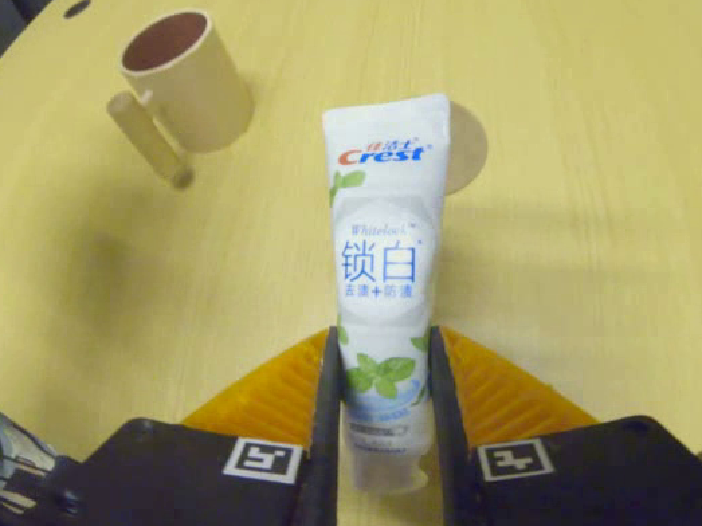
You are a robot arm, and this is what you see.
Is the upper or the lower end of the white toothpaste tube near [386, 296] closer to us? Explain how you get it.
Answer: Ends: upper [387, 92]; lower [386, 494]
Axis, lower to upper (right, down, forward): x=0.00, y=-0.99, z=-0.15
Result: upper
